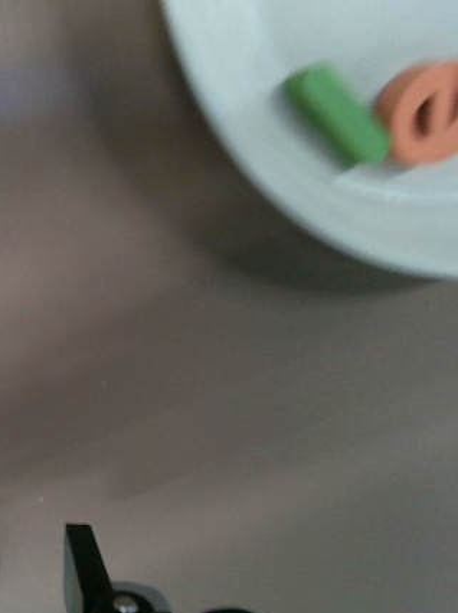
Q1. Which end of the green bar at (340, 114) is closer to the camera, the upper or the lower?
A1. The upper end.

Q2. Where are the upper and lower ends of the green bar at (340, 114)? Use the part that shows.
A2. (299, 68) and (381, 161)

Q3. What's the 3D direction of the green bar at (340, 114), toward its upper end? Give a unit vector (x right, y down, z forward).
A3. x=-0.63, y=-0.64, z=-0.45

